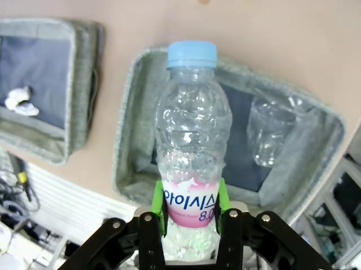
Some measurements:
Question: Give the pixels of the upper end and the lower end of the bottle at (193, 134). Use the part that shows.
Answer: (194, 40) and (191, 227)

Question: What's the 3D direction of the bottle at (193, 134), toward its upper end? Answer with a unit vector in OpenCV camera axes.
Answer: [0.00, -0.99, -0.13]

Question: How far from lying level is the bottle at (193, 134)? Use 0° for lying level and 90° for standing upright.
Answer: 14°

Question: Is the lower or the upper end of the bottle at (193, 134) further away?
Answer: lower

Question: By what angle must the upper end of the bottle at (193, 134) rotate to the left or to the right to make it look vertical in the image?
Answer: turn it 1° left

